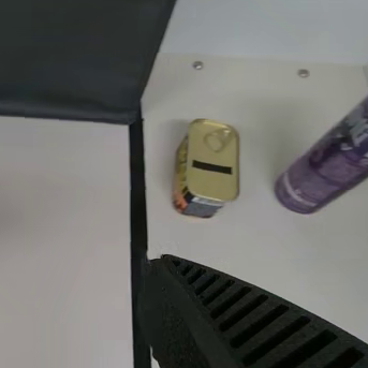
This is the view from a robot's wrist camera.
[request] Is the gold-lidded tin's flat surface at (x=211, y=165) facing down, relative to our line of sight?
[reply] No.
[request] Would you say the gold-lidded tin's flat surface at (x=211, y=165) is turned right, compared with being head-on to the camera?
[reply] Yes.
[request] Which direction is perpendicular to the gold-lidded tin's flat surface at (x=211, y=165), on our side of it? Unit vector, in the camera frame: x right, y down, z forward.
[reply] x=0.35, y=-0.50, z=-0.79
